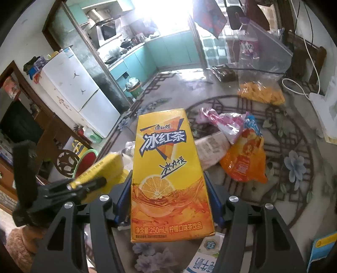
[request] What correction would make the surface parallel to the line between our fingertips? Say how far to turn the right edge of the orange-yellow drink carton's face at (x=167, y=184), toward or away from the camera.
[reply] turn it 6° away from the camera
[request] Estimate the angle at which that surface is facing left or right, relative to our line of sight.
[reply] 6° left
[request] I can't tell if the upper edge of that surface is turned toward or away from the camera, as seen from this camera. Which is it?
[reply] away from the camera
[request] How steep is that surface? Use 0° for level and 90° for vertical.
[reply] 15°
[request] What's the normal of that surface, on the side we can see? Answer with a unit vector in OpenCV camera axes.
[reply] x=-0.10, y=-0.65, z=-0.76
